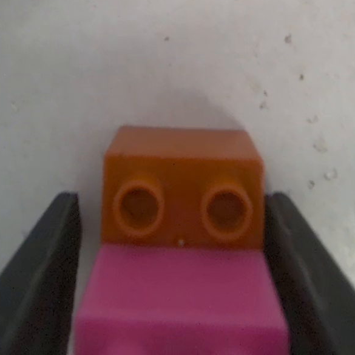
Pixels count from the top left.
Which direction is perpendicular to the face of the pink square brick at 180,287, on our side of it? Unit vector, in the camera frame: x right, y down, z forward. (0.03, -0.87, -0.50)
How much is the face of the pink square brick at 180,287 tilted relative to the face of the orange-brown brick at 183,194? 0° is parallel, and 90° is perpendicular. 82 degrees.
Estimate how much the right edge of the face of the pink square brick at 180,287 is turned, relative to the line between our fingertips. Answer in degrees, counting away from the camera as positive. 2
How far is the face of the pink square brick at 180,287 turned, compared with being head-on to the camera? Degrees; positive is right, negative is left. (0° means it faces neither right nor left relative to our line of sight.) 3
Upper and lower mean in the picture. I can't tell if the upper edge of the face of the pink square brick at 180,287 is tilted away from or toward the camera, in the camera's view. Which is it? Away.
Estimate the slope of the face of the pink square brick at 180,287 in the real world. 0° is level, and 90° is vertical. 80 degrees.
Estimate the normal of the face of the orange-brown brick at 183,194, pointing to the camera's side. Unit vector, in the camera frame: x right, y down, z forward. (-0.04, 0.37, -0.93)
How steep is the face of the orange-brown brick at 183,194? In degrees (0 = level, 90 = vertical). 2 degrees.
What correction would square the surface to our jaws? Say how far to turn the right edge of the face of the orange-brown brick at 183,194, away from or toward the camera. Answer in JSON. {"turn": "away", "degrees": 2}
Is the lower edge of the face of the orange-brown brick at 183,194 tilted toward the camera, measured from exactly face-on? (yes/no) No.
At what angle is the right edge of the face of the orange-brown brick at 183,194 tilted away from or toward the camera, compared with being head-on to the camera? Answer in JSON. {"direction": "toward", "degrees": 2}
